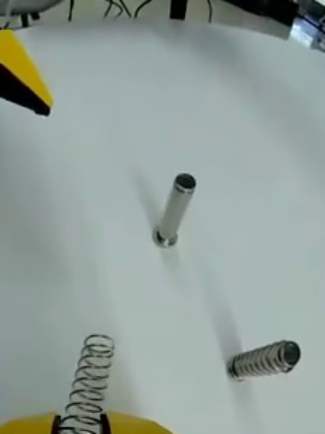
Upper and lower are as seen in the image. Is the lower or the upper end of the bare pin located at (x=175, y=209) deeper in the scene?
lower

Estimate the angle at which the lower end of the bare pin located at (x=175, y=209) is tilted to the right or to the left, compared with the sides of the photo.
left by 21°

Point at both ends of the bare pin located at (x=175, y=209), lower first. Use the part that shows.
(x=160, y=245) and (x=188, y=173)

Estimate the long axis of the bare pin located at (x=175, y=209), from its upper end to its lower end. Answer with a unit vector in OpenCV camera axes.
[-0.20, 0.56, 0.81]

